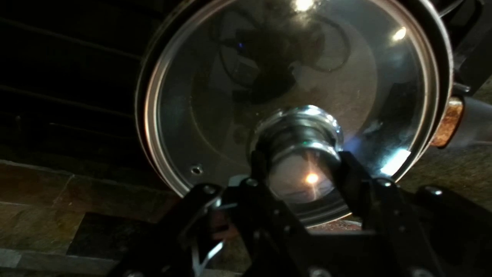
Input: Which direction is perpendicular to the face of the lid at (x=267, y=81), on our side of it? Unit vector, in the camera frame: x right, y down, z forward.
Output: [0.08, 0.56, -0.82]
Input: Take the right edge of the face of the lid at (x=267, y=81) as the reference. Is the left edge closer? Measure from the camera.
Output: yep
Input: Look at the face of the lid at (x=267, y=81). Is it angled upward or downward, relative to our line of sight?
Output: down
